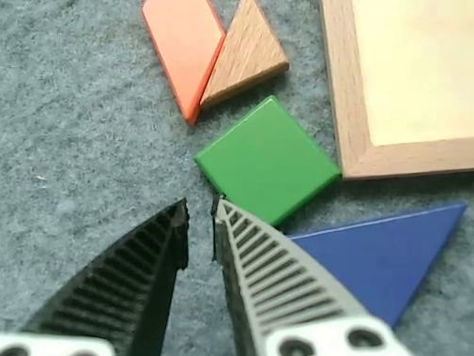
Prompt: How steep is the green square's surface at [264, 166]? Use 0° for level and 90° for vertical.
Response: 1°

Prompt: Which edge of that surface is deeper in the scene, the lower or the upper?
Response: upper

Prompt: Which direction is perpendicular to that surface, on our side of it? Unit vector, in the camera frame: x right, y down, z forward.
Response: x=-0.11, y=-0.14, z=-0.98

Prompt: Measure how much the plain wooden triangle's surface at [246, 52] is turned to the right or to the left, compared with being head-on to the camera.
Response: left by 6°

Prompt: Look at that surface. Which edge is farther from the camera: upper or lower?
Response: upper

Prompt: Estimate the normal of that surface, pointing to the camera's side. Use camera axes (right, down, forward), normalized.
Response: x=-0.12, y=-0.13, z=-0.98

